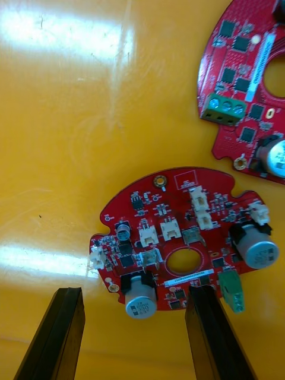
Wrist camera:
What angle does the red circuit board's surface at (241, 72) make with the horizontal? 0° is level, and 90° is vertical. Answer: 9°
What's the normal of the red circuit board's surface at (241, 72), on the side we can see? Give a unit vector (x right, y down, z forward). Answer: (-0.13, 0.24, -0.96)
